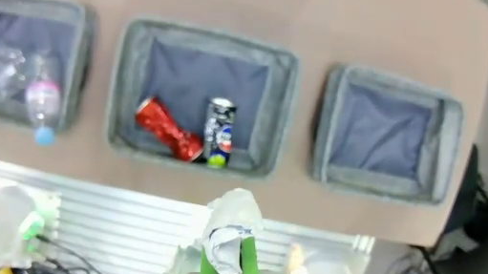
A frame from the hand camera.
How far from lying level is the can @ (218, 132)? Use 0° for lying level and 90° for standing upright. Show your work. Ends: upper (222, 97); lower (215, 166)
Axis, lower to upper (right, down, forward): (0.12, -0.99, -0.10)
Up: (0.14, 0.18, -0.97)
Result: 4 degrees
